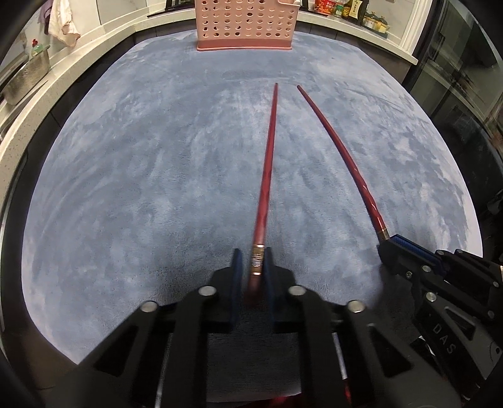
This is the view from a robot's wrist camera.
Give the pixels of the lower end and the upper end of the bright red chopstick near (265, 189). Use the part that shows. (251, 295) and (276, 83)
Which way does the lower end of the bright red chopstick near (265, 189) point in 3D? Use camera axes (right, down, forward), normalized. (-0.13, 0.90, -0.42)
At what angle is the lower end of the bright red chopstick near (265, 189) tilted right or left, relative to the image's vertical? left by 7 degrees
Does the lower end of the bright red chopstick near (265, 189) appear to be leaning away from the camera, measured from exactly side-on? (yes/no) no
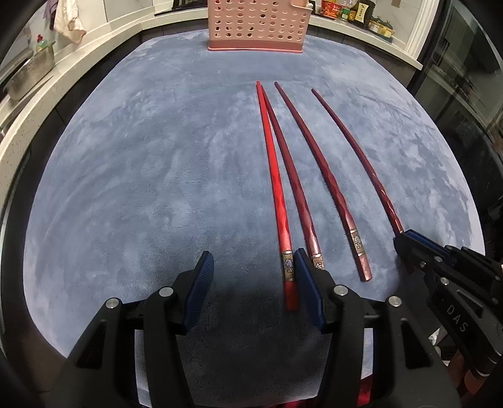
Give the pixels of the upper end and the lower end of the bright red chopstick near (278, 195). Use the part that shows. (257, 81) and (292, 310)
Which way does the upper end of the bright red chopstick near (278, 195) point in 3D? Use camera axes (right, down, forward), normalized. (-0.07, -0.90, 0.44)
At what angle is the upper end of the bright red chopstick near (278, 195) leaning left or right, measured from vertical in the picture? left by 9 degrees
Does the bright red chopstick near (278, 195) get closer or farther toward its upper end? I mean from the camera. farther
